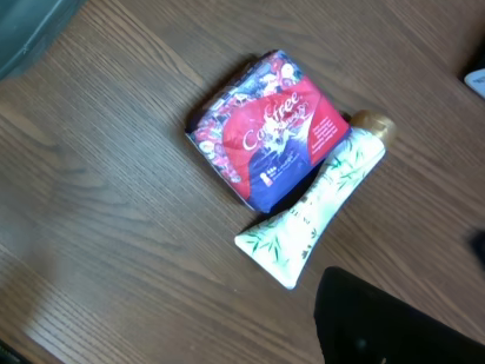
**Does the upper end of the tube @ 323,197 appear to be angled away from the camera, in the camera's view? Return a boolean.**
True

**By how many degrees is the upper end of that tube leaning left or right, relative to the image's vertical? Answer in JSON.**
{"direction": "right", "degrees": 39}

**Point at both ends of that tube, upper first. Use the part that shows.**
387,117 and 264,270

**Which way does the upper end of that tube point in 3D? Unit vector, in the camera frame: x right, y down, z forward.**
[0.61, -0.77, 0.20]

